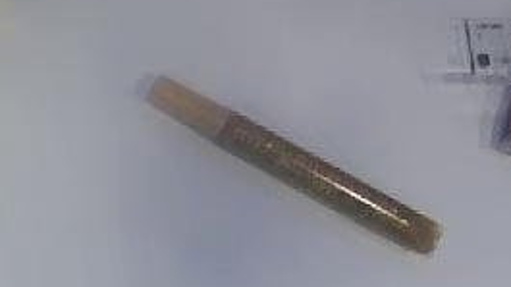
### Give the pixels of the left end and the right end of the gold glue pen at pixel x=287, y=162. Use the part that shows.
x=151, y=86 and x=437, y=245

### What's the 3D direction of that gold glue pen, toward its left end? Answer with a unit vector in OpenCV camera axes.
[-0.84, -0.50, -0.21]

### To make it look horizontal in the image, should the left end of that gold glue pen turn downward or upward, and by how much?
Turn it 29 degrees down

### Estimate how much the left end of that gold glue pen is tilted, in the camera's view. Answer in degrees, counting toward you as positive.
15

